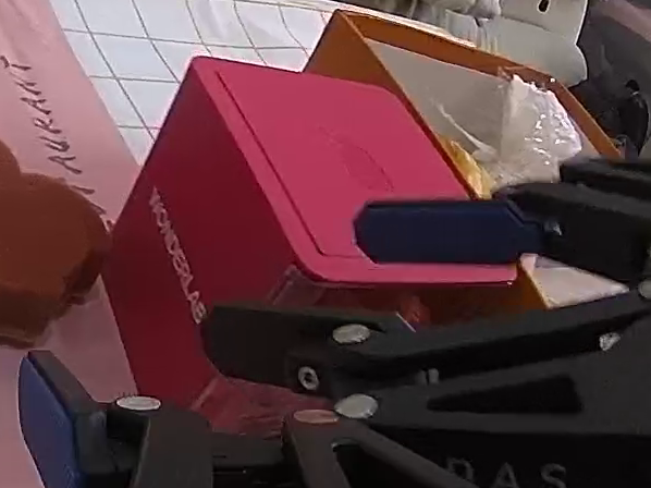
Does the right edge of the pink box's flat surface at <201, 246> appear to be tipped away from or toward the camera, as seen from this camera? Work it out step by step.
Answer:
Normal (right, down, forward): (-0.76, -0.02, -0.65)
Result: Toward.
